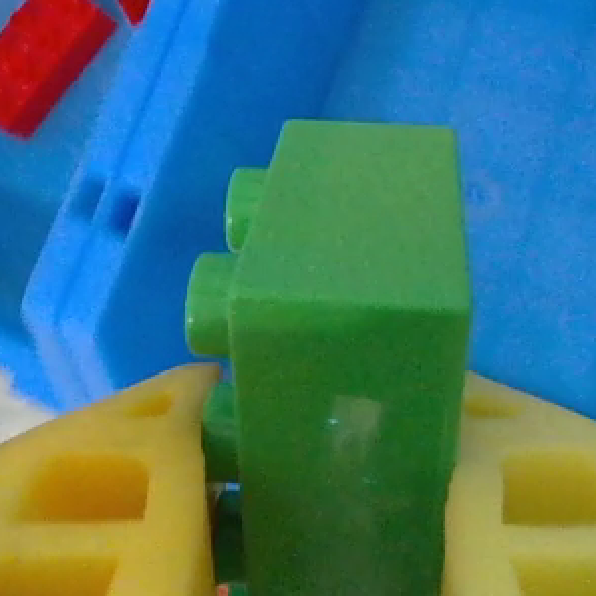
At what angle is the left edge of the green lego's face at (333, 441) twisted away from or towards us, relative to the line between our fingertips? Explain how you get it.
Normal (right, down, forward): x=-0.12, y=0.59, z=-0.80
Line between the fingertips: x=1.00, y=-0.01, z=-0.03
Result: away by 6°
